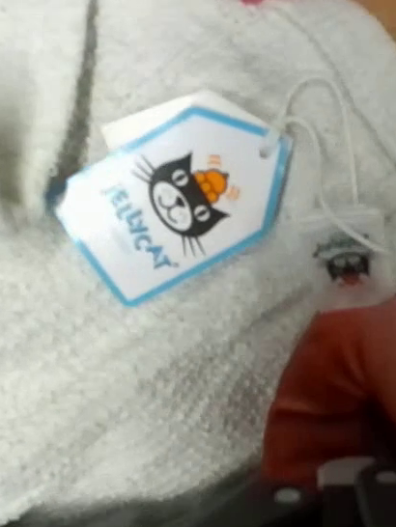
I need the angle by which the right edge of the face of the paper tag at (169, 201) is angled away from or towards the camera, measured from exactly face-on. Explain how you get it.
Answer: Normal (right, down, forward): x=0.06, y=0.25, z=-0.97
Result: Away from the camera by 1°.
